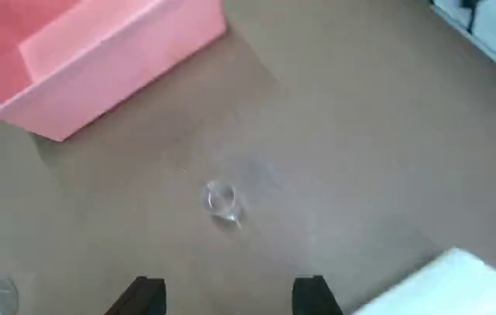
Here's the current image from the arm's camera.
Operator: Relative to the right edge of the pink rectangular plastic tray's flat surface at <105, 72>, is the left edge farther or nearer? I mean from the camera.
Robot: nearer
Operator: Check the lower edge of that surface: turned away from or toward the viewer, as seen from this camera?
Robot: away from the viewer
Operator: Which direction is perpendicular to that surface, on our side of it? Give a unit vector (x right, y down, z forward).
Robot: x=0.52, y=0.80, z=-0.31
